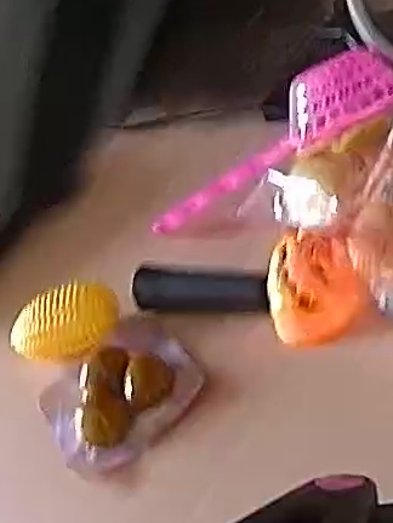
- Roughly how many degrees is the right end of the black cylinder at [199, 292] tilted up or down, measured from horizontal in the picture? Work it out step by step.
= Ends: right [268, 295]; left [131, 289]
Result: down by 2 degrees
